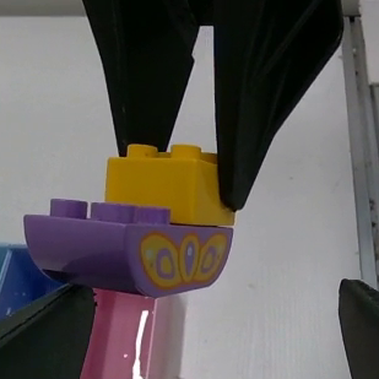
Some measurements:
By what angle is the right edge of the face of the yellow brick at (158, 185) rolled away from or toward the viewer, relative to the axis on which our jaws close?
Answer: Toward by 21°.
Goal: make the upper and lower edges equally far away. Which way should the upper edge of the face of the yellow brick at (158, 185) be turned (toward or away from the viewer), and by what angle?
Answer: Turn it toward the viewer by 9°.
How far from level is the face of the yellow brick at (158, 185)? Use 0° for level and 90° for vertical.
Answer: 34°.
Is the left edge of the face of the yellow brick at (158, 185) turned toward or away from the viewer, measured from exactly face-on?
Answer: Away.
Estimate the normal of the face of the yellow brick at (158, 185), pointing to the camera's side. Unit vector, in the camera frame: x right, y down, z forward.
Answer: (-0.44, -0.13, -0.89)
